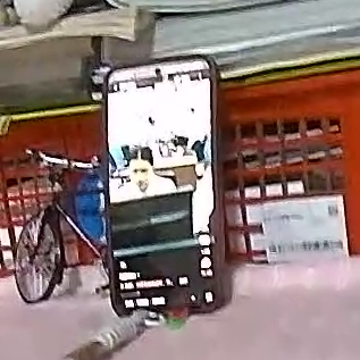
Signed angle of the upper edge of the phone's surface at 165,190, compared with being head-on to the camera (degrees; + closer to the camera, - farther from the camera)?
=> -2
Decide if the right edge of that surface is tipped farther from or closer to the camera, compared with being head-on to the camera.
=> Closer.
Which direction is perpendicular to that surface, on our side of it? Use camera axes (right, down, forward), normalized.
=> x=-0.31, y=-0.05, z=-0.95
